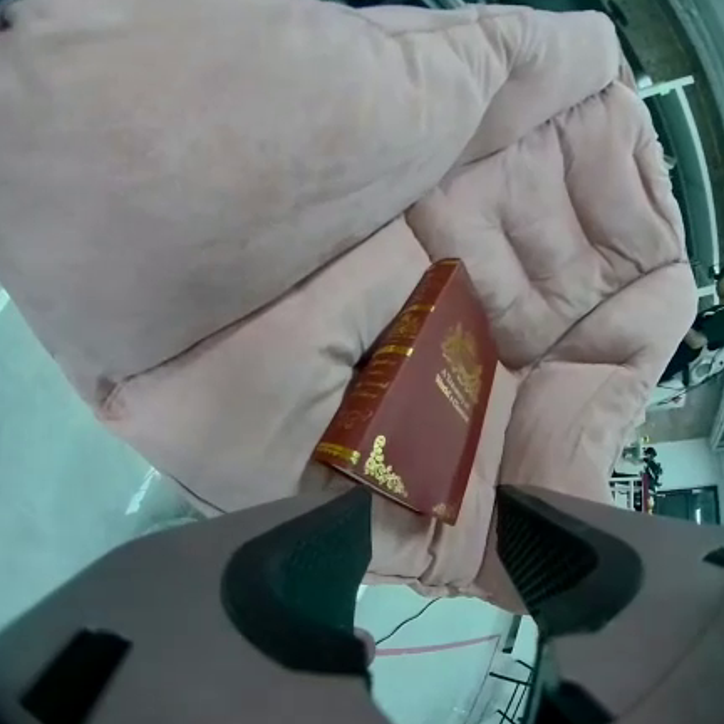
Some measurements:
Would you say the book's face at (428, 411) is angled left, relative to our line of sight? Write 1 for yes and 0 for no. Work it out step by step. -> Normal (right, down, forward): [0.64, -0.08, -0.76]
Result: 0
